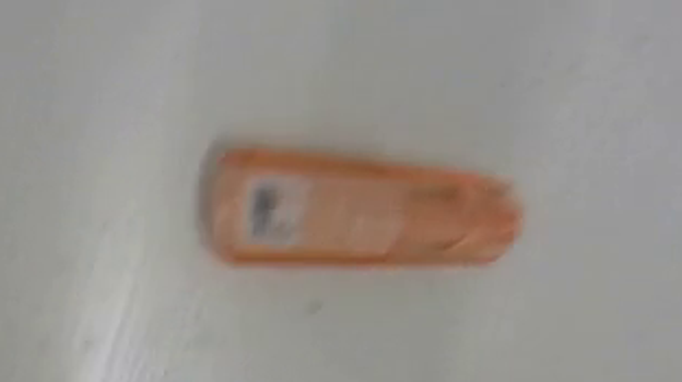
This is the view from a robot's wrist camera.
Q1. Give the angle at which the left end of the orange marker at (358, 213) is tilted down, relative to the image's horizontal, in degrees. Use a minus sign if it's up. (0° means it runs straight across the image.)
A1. -3

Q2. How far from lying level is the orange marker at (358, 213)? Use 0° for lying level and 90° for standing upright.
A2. 4°.

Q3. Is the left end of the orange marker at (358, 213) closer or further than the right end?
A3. Closer.

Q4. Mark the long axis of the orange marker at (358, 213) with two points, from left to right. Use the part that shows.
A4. (205, 205) and (521, 223)

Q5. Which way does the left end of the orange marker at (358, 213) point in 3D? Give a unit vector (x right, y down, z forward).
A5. (-0.88, -0.08, -0.47)

